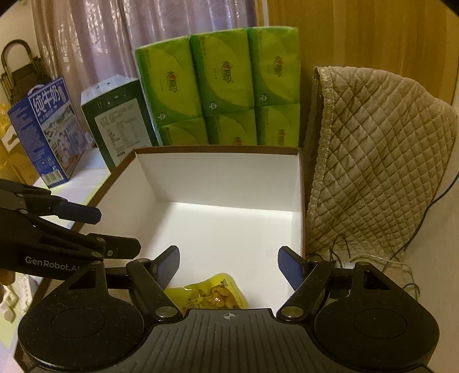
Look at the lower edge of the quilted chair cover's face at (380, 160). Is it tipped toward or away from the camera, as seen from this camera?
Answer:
Away from the camera
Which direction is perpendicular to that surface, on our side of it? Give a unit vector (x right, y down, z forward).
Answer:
[-0.13, 0.53, -0.84]
